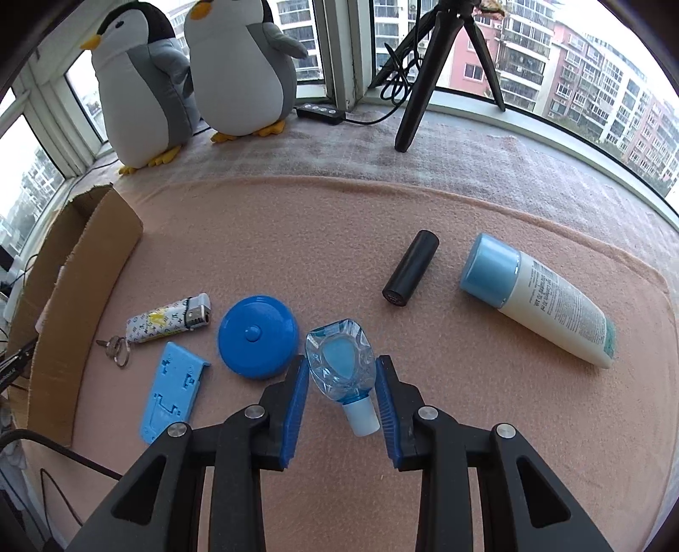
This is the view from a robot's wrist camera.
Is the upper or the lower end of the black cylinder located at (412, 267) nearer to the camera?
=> The lower end.
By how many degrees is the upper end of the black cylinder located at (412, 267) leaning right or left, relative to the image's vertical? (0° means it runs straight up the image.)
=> Right by 30 degrees.
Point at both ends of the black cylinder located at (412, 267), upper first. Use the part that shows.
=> (431, 232) and (391, 303)
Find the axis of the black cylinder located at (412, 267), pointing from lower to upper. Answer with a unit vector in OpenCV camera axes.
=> [0.54, -0.76, 0.36]
